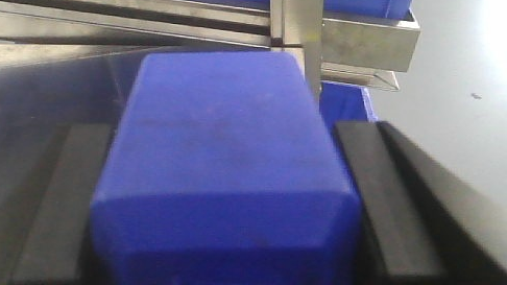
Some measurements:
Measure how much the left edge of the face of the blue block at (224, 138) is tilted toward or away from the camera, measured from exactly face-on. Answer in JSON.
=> {"direction": "away", "degrees": 3}
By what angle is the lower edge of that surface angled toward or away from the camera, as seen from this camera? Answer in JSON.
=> {"direction": "toward", "degrees": 55}
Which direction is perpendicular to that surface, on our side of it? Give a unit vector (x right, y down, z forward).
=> (-0.01, -0.82, -0.58)
